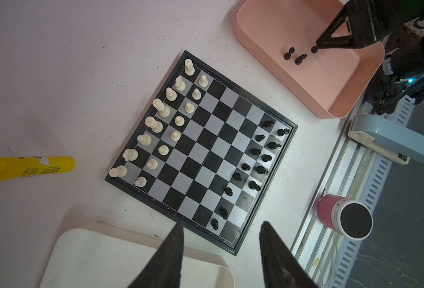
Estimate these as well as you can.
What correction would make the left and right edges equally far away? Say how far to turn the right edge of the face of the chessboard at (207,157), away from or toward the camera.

Turn it 3° toward the camera.

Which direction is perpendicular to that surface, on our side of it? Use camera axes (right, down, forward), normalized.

x=0.08, y=-0.06, z=-1.00

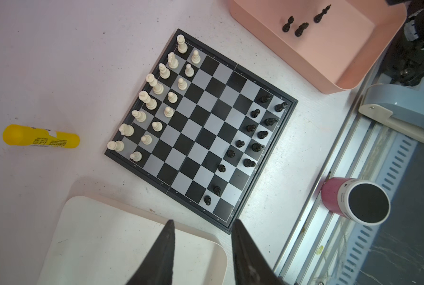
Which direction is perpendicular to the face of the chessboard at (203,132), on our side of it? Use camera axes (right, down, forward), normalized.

x=0.07, y=-0.06, z=-1.00

